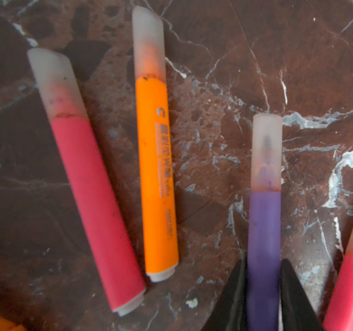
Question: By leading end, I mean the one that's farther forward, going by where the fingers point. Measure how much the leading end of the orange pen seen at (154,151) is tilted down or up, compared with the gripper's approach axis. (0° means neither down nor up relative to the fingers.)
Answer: up by 60 degrees

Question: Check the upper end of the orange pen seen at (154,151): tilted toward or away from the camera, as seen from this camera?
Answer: away

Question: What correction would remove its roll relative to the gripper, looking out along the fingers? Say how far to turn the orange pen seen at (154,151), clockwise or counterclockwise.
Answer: turn it clockwise by 6 degrees

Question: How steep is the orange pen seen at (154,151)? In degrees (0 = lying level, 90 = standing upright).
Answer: 1 degree

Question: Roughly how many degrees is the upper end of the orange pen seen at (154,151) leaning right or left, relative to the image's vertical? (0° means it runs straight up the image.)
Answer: left by 4 degrees

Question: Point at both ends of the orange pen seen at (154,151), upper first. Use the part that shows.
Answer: (145,8) and (163,280)

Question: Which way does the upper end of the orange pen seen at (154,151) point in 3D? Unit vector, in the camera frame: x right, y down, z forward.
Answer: [-0.07, -0.99, 0.09]

